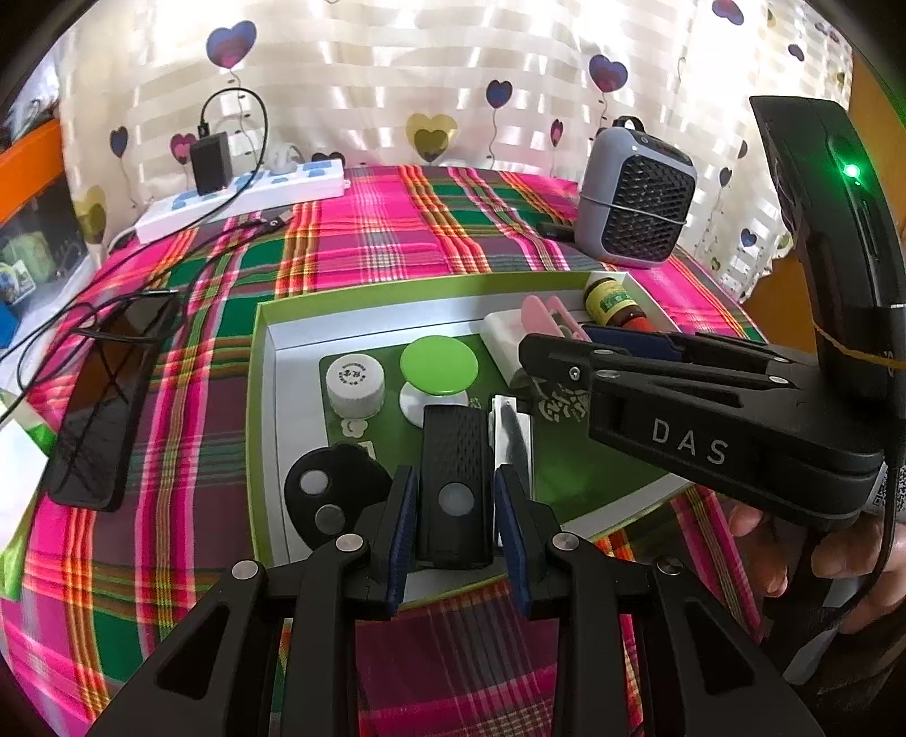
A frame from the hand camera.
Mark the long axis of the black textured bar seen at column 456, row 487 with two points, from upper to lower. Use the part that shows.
column 455, row 405 and column 457, row 570

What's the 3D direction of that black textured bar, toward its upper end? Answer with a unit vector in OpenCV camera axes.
(-0.01, -0.74, 0.68)

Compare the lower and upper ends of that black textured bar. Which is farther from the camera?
The upper end.

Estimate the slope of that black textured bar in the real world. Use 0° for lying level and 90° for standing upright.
2 deg.

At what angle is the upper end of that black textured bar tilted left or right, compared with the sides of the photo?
Left by 1 deg.

